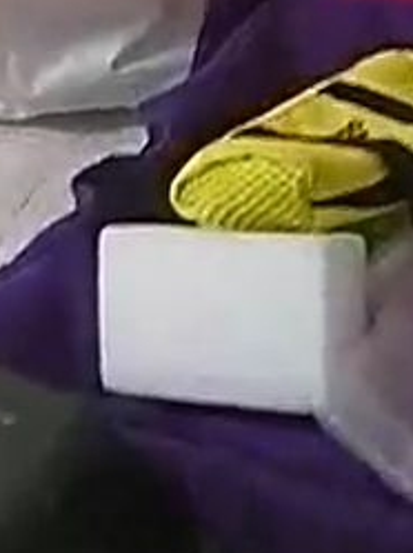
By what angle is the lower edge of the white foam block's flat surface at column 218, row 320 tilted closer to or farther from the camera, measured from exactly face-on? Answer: Farther by 6°
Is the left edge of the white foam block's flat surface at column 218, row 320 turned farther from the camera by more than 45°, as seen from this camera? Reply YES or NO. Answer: NO
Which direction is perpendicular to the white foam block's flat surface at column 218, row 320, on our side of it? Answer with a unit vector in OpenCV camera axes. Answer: x=-0.53, y=0.06, z=-0.84
